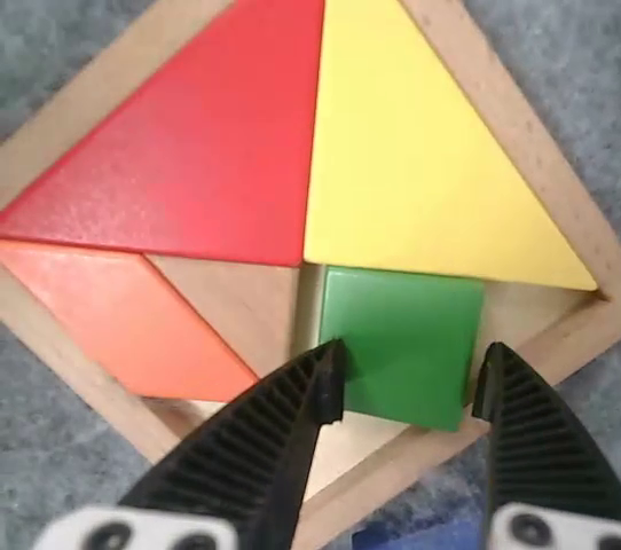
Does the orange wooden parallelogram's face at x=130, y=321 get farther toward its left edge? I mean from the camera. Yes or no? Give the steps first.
Normal (right, down, forward): [-0.09, 0.27, -0.96]
Result: Yes
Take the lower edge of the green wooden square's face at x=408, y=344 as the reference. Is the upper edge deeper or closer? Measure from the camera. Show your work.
Normal (right, down, forward): [-0.15, 0.22, -0.97]
Result: Closer
